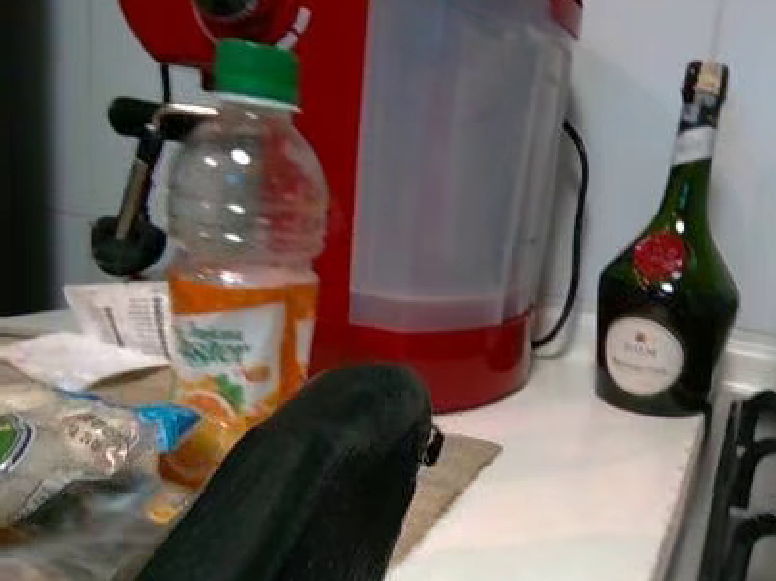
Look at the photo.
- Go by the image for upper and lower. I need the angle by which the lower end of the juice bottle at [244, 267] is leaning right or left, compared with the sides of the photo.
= left by 3°
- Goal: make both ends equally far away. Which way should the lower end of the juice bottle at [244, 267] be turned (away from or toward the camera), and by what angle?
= turn it away from the camera by 1°
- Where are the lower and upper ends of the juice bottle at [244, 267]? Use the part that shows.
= [234, 485] and [255, 43]
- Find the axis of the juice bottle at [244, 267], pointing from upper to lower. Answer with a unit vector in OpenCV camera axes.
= [-0.06, 1.00, 0.00]
